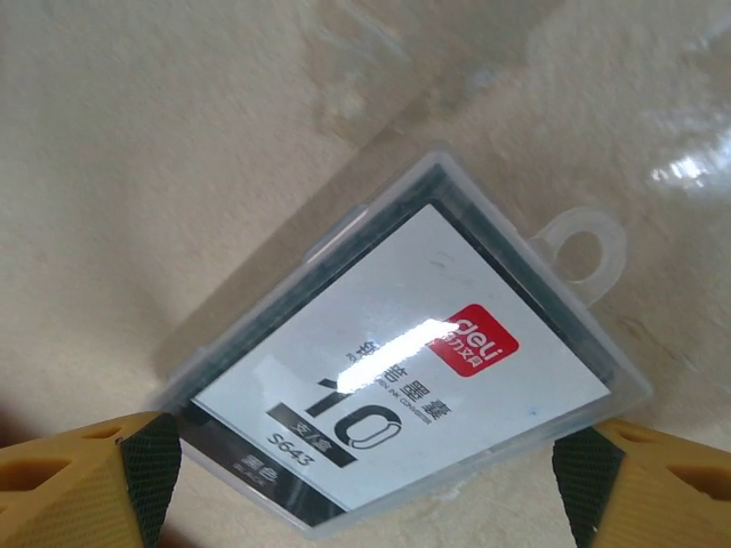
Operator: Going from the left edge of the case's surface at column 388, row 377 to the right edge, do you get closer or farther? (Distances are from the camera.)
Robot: closer
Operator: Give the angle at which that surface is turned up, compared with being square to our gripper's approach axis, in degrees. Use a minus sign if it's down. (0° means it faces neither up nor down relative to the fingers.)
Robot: -3
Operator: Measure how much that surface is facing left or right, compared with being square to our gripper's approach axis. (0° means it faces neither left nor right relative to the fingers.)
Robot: left by 9°
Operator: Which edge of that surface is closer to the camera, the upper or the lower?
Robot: upper
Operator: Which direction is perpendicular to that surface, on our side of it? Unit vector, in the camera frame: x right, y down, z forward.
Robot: [-0.16, 0.49, -0.85]
